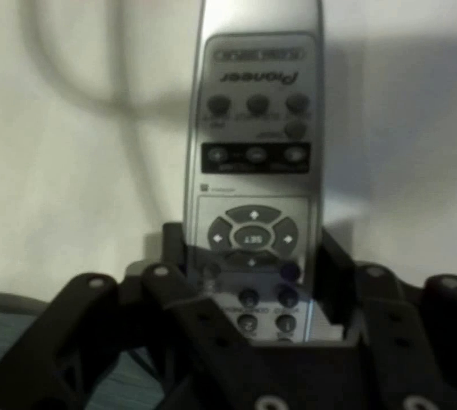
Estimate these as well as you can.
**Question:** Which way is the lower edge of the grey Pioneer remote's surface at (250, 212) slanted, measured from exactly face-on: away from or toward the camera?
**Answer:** Away from the camera

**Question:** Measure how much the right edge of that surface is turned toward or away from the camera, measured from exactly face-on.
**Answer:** 7° away from the camera

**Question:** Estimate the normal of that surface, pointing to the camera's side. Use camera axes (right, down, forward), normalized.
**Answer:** [0.07, 0.20, -0.98]

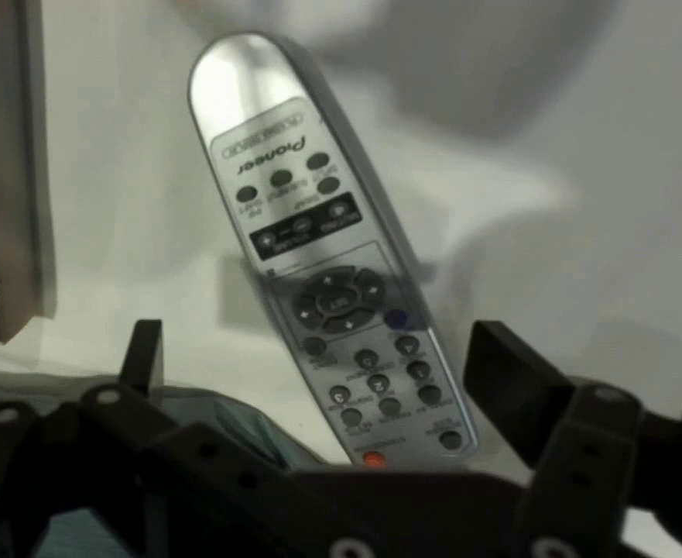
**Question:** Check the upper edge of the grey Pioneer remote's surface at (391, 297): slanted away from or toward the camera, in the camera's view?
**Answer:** Toward the camera

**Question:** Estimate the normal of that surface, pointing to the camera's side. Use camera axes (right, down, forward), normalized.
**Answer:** [0.04, 0.39, -0.92]

